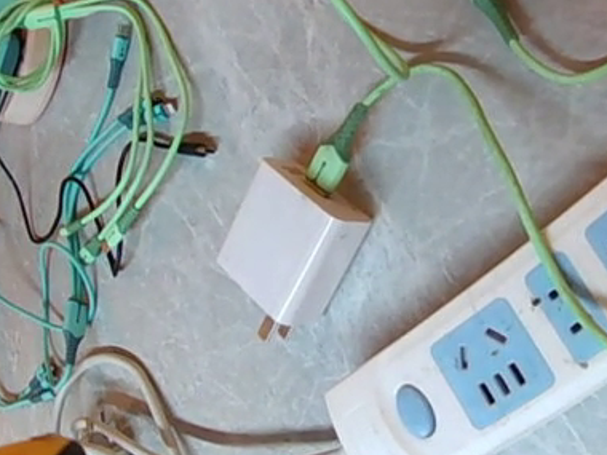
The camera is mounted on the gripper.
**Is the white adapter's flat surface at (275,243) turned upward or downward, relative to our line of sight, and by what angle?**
1 degree up.

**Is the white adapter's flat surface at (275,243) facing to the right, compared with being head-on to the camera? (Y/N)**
N

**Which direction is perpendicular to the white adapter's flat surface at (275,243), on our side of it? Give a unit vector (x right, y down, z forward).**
(-0.64, -0.03, -0.77)

